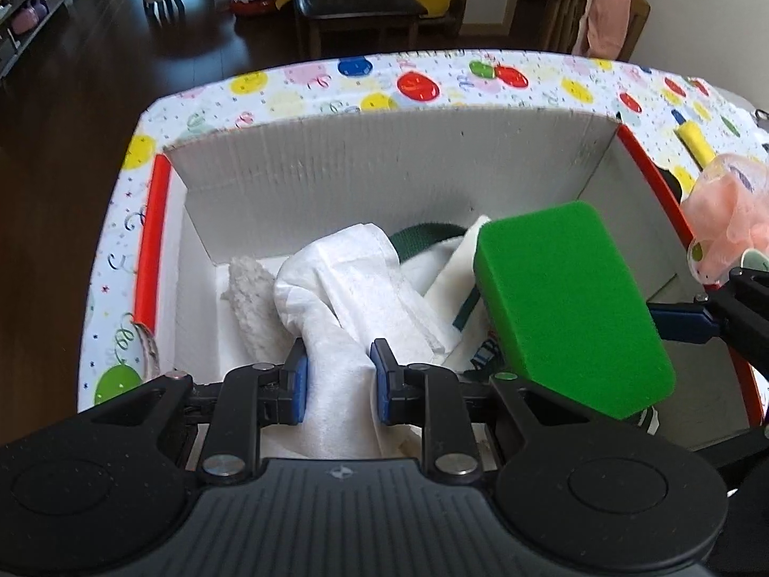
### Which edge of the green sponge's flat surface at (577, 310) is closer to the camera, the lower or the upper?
lower

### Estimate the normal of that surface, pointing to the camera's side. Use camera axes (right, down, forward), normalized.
[-0.10, -0.45, -0.88]

